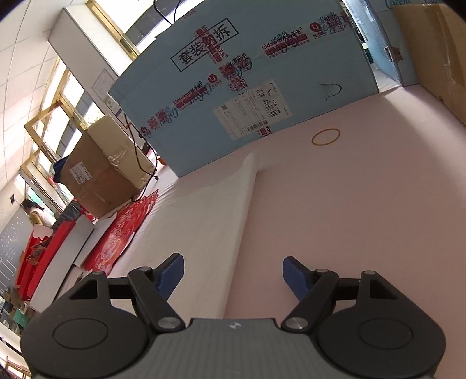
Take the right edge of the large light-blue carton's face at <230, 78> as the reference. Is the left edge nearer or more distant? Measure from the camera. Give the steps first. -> Normal (right, down, forward): x=-0.23, y=0.62, z=-0.75
Result: More distant.
